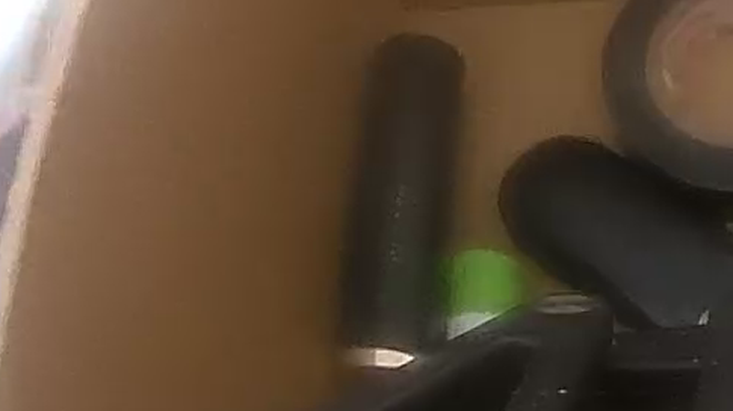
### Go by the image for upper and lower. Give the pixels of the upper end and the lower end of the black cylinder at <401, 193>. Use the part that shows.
<419, 34> and <393, 353>

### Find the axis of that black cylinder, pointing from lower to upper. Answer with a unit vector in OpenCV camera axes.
[0.11, -0.88, 0.45]

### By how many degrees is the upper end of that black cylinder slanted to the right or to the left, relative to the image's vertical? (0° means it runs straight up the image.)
Right by 5 degrees.

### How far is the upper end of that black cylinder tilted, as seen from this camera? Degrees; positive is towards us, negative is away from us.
-28

